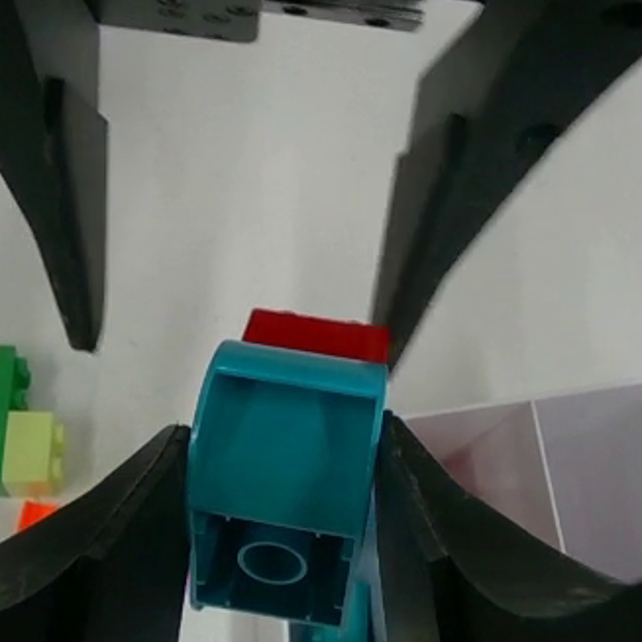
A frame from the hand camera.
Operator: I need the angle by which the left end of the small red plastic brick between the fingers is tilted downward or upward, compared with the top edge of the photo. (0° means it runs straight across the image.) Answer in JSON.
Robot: {"direction": "up", "degrees": 8}
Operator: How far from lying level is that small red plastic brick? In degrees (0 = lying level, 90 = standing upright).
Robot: 12 degrees
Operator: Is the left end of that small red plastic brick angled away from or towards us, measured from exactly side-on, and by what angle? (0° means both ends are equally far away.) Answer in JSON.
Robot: {"direction": "away", "degrees": 3}
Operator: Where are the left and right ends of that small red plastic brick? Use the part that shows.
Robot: column 244, row 325 and column 389, row 346
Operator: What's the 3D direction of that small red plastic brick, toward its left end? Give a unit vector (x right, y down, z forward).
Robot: x=-0.99, y=-0.14, z=0.05
